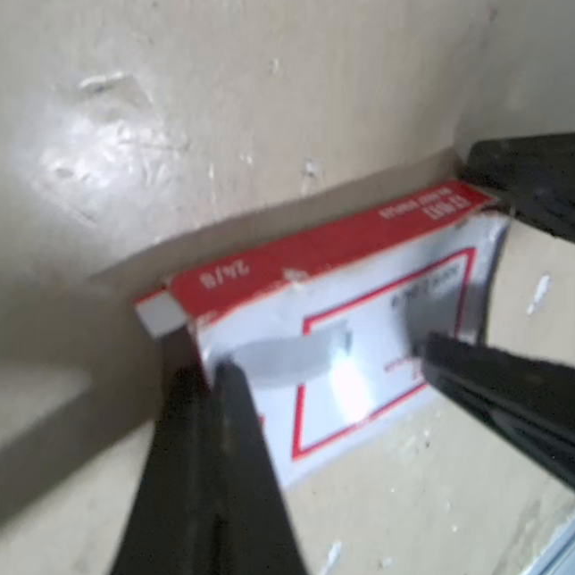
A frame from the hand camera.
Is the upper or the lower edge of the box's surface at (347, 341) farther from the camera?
lower
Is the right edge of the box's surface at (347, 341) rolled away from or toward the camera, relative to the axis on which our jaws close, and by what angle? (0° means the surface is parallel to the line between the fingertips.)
away by 30 degrees
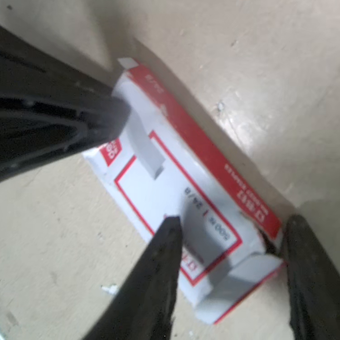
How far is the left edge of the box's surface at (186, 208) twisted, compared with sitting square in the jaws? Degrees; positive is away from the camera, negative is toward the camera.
21
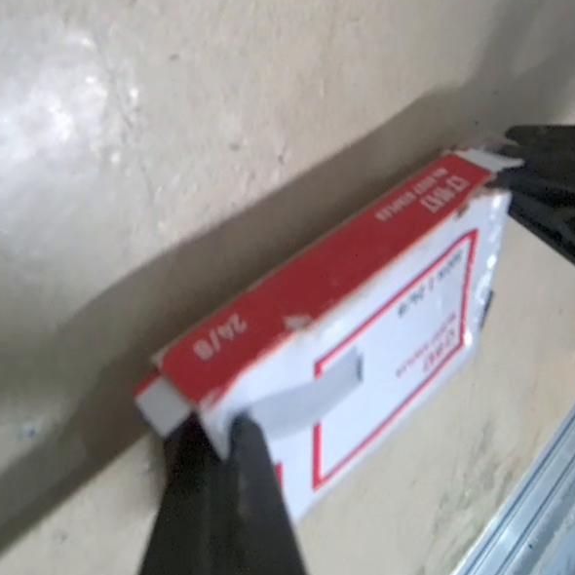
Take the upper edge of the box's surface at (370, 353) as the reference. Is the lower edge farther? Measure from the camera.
yes
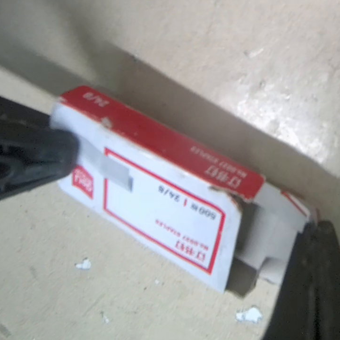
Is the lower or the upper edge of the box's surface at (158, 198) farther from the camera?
lower
